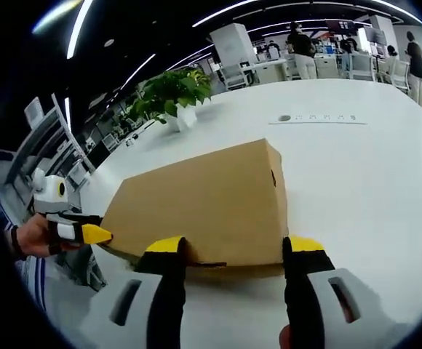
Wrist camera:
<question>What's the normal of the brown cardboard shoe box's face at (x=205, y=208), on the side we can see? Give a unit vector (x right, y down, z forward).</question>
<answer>(-0.43, -0.68, -0.59)</answer>
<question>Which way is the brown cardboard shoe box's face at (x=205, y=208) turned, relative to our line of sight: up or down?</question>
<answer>up</answer>
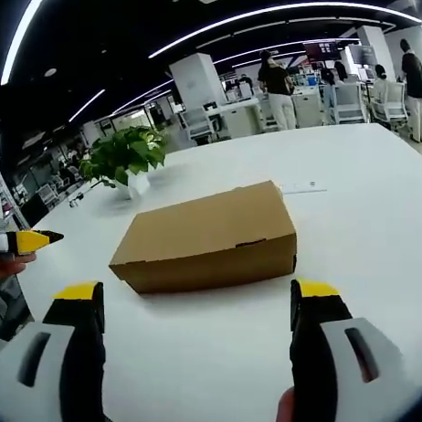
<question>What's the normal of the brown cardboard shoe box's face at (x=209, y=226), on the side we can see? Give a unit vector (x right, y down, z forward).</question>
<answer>(-0.30, -0.79, -0.52)</answer>
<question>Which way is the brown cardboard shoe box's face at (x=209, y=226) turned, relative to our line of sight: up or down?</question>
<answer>up</answer>
